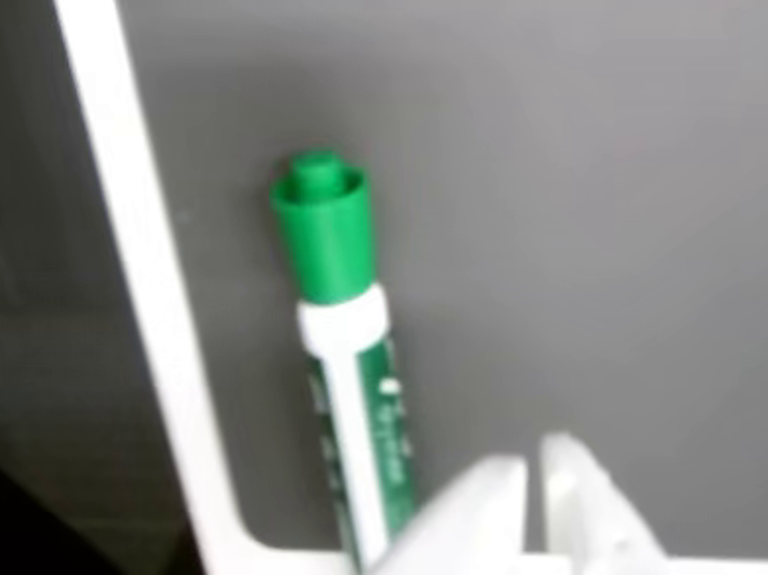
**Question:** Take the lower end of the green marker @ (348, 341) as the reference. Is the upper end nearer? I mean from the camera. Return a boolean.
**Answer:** true

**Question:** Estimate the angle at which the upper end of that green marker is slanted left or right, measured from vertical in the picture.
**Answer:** 10 degrees left

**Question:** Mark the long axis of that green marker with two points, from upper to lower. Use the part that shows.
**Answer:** (316, 151) and (385, 563)

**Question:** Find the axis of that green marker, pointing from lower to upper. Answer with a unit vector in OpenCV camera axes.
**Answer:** x=-0.14, y=-0.85, z=-0.51

